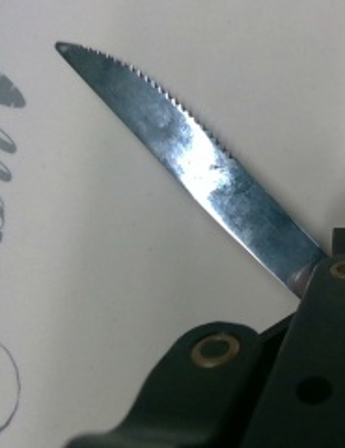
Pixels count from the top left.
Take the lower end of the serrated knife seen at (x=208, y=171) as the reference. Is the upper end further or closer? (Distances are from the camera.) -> further
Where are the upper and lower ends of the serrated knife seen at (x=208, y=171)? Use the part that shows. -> (x=71, y=33) and (x=314, y=278)
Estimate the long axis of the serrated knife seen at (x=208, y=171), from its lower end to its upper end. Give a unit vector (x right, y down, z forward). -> [-0.65, -0.72, 0.25]
